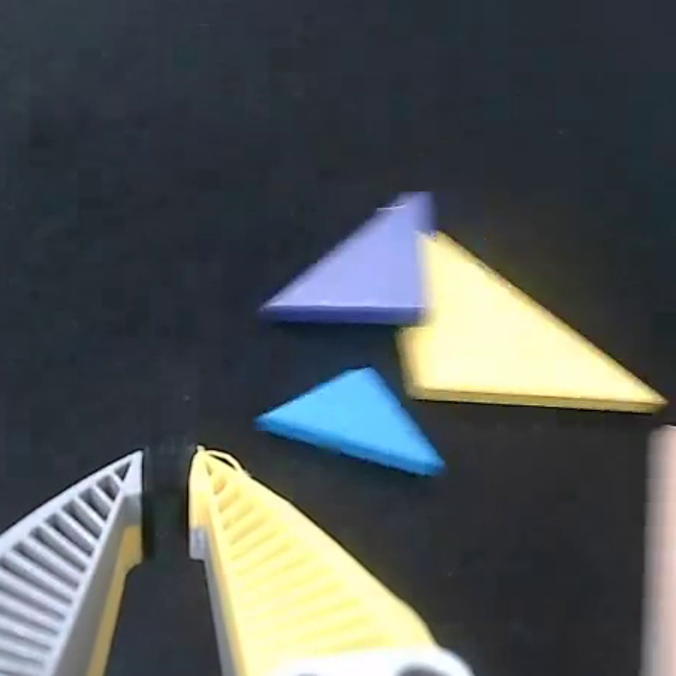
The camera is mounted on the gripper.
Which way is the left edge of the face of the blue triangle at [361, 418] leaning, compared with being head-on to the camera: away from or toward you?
Toward me
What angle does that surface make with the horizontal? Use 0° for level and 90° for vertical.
3 deg
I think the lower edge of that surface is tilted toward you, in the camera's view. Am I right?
Yes
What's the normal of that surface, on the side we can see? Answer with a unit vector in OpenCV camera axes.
x=0.24, y=-0.45, z=-0.86
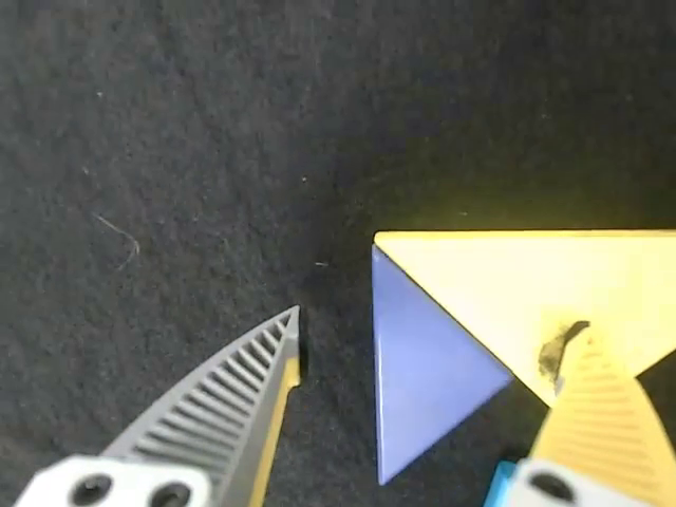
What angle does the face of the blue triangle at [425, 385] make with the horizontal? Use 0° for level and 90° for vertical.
3 deg
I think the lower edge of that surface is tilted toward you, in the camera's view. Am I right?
No
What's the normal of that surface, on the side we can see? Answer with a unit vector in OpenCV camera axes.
x=-0.07, y=0.30, z=-0.95
